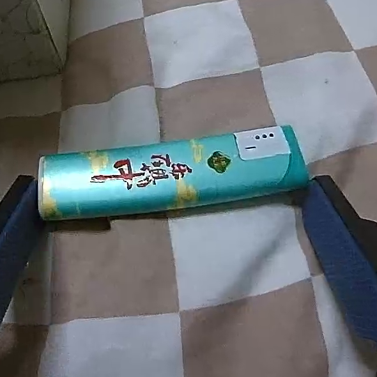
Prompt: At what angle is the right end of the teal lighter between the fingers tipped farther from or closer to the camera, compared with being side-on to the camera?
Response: 1 degree farther from the camera

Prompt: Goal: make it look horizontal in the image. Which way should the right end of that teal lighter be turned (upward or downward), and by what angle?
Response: turn it 9 degrees downward

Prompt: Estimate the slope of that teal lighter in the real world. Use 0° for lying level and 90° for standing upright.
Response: 4 degrees

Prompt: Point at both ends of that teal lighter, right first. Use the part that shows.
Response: [304, 152] and [36, 192]

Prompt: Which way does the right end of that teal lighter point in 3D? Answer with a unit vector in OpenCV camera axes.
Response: [0.99, -0.16, 0.05]

